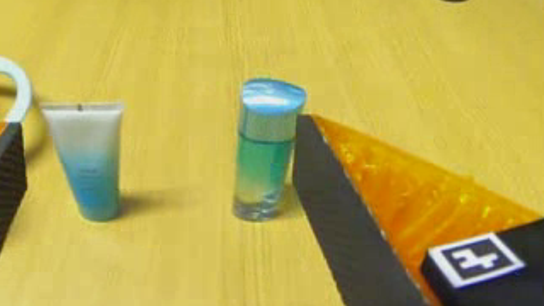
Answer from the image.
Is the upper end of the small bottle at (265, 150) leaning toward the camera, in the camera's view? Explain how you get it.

Ends: upper (271, 79); lower (257, 219)
Axis, lower to upper (right, down, forward): [0.05, -0.68, -0.74]
Result: yes

